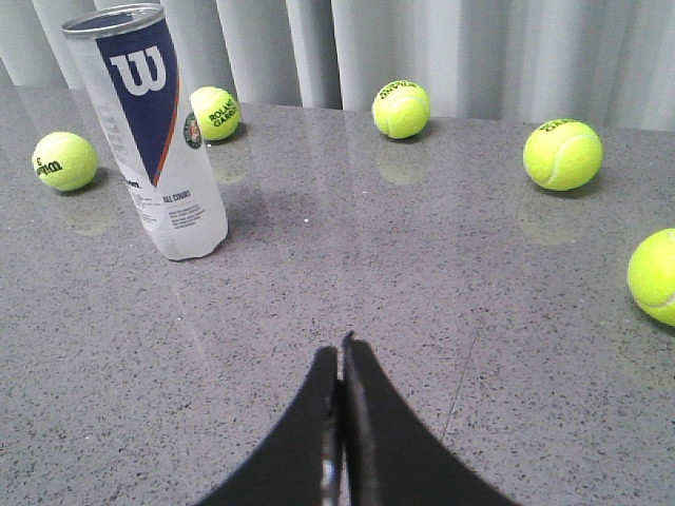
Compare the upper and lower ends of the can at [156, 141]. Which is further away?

Lower.

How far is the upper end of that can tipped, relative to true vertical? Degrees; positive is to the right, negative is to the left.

-3

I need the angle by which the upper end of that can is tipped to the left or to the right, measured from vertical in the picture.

22 degrees left.

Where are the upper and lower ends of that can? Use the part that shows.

[102, 9] and [202, 255]

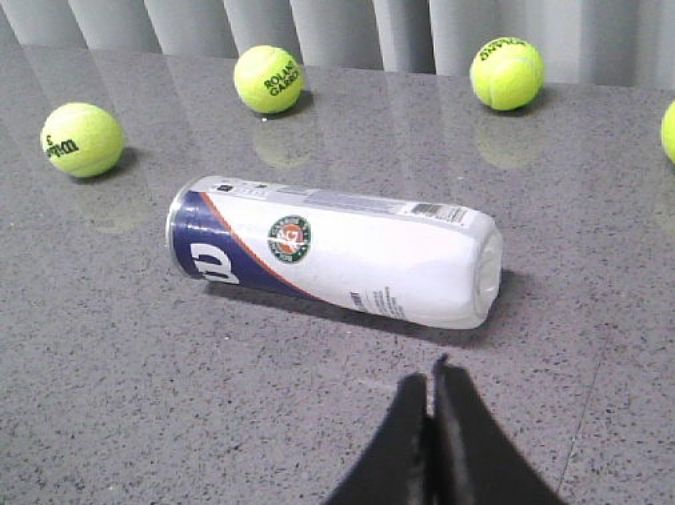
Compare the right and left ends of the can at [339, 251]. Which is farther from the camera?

Left.

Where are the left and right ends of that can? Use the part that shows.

[166, 221] and [500, 278]

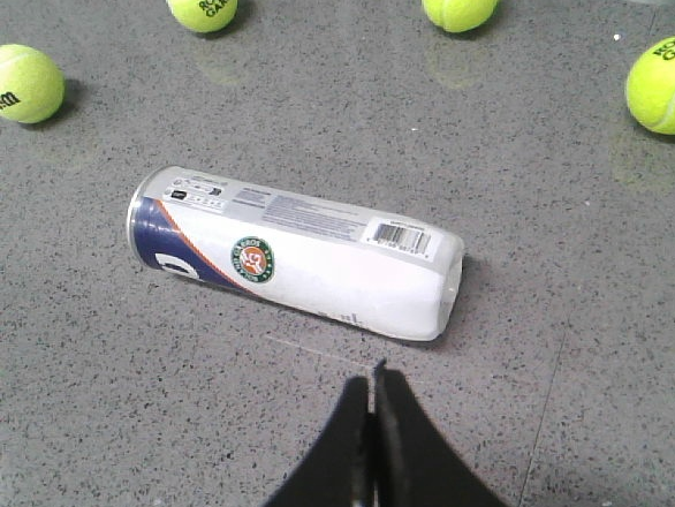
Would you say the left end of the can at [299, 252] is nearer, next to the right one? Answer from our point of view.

No.

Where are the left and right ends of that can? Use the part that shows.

[130, 204] and [455, 297]

